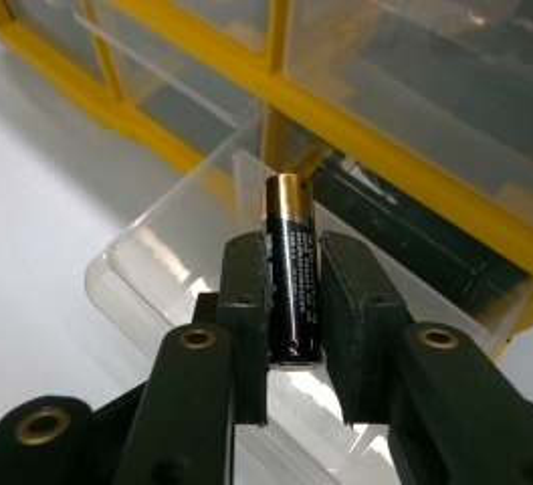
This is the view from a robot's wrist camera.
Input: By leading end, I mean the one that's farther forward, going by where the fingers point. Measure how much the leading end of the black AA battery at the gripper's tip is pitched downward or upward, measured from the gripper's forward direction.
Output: 50 degrees upward.
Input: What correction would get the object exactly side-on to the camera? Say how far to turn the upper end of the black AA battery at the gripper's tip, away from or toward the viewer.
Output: Turn it 19 degrees toward the viewer.
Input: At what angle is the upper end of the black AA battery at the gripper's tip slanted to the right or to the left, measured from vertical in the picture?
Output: 4 degrees to the left.
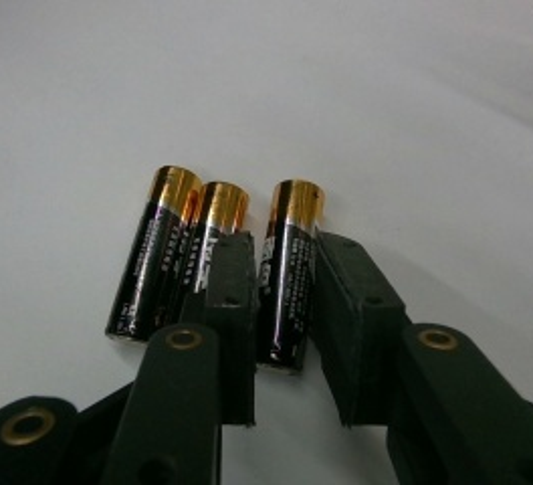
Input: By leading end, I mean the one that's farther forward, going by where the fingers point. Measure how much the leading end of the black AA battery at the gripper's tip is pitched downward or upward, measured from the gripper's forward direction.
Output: 53 degrees upward.
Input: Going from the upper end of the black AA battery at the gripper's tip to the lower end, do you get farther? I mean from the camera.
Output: No.
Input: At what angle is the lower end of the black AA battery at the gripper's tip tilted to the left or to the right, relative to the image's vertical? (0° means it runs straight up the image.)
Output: 6 degrees to the left.
